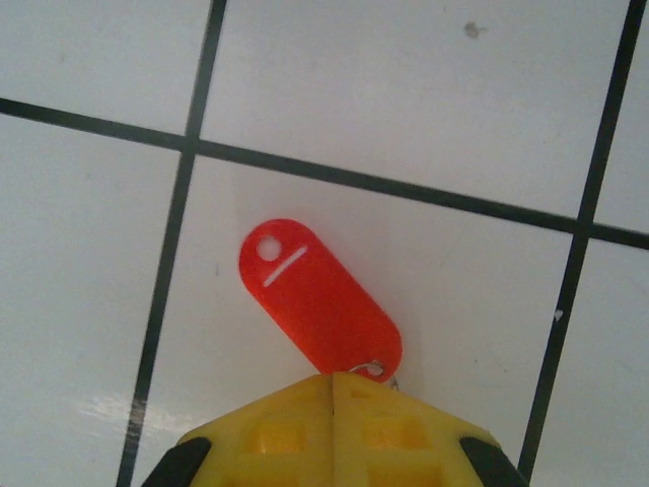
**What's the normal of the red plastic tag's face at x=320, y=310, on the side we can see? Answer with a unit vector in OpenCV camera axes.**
x=-0.04, y=0.01, z=-1.00

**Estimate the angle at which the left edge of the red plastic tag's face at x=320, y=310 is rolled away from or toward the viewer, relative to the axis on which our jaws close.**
away by 2°

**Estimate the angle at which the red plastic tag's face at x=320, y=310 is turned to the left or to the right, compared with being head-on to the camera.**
left by 3°

